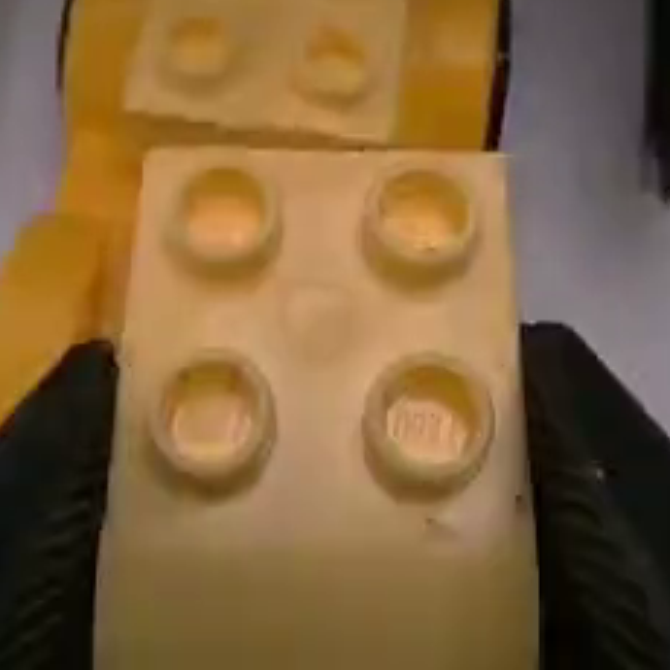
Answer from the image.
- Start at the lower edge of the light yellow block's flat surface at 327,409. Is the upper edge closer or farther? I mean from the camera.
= Farther.
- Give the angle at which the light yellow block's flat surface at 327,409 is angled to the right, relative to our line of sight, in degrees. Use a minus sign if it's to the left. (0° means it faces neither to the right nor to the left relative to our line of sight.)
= 2
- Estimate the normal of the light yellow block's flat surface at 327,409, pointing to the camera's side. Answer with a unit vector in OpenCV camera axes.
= (0.03, -0.28, -0.96)
